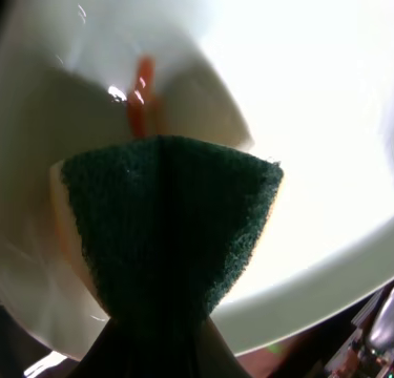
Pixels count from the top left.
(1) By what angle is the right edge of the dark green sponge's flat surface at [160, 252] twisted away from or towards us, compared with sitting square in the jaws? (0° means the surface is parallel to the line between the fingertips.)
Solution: away from us by 2 degrees
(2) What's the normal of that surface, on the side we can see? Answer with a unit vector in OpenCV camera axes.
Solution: [0.14, -0.06, -0.99]
